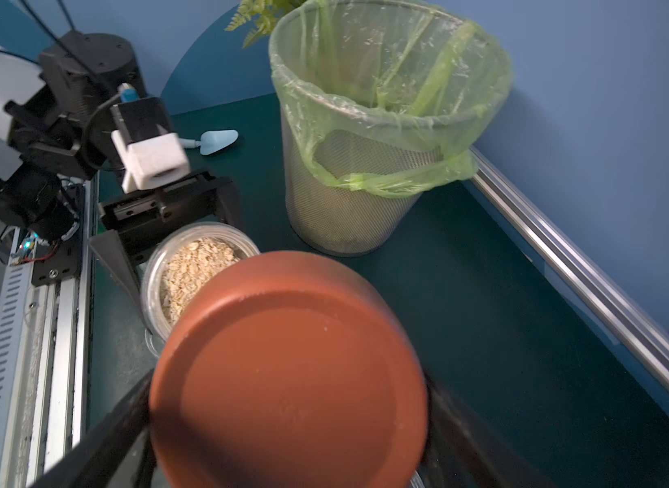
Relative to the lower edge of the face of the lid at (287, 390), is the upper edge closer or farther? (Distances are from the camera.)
closer
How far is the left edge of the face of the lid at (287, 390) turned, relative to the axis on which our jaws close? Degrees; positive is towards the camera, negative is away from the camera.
0
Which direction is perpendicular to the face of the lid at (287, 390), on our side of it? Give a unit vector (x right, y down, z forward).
(0.19, 0.21, -0.96)
